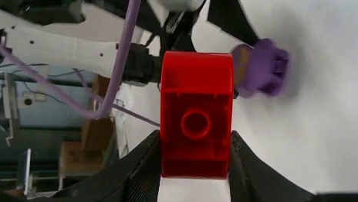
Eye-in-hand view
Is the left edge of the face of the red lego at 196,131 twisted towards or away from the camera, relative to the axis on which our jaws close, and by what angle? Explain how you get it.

Normal (right, down, forward): x=-0.06, y=0.14, z=-0.99
Line between the fingertips: x=0.99, y=0.01, z=-0.10
Result: towards by 2°

